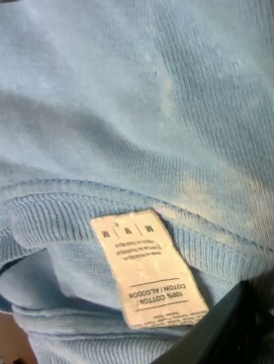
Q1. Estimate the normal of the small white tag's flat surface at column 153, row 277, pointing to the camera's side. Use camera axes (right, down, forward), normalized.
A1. x=-0.55, y=0.34, z=-0.76

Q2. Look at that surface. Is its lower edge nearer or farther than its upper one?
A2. farther

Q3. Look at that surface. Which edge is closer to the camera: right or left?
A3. the right edge

